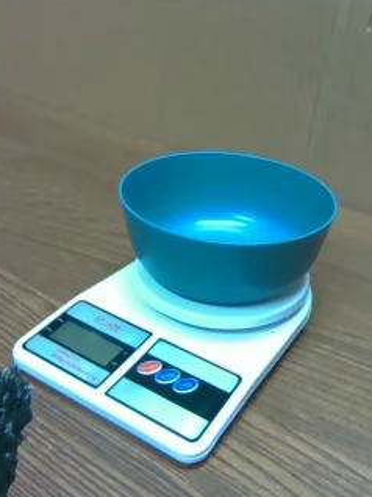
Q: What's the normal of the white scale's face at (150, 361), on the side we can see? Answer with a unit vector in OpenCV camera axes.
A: x=-0.01, y=-0.81, z=-0.58
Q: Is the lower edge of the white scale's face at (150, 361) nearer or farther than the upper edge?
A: Nearer
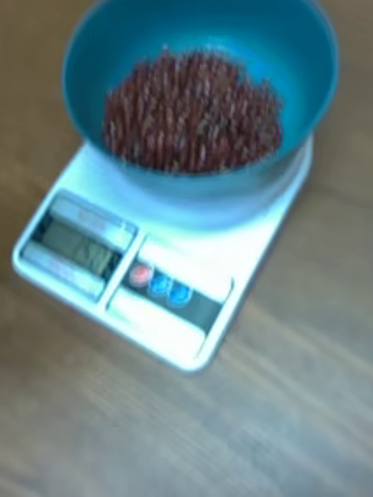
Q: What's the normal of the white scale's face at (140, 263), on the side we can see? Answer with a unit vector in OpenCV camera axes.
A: x=-0.13, y=-0.28, z=-0.95
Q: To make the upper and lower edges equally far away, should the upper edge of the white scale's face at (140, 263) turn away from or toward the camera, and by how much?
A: Turn it 15° toward the camera
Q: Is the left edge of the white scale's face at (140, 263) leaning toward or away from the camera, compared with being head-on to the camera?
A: Away from the camera
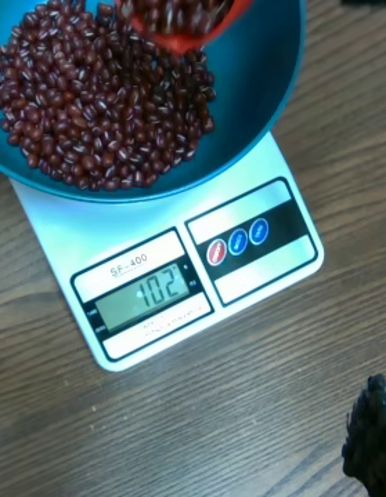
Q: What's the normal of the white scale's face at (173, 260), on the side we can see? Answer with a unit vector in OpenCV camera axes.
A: x=0.24, y=0.00, z=-0.97
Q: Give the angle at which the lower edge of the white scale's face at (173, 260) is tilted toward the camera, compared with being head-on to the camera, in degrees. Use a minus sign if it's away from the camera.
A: -1
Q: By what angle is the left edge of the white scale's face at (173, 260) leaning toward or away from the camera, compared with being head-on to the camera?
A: 11° toward the camera
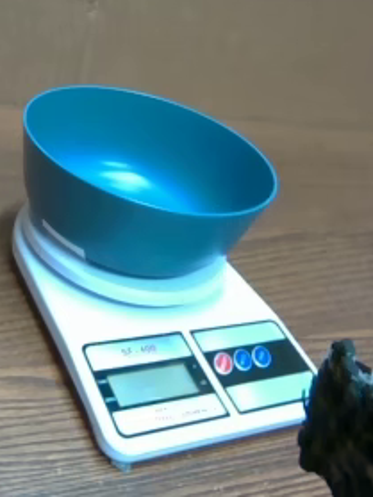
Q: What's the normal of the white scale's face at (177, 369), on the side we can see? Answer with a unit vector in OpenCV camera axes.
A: x=0.38, y=-0.72, z=-0.58
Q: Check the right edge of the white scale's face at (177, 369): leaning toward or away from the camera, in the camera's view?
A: Away from the camera
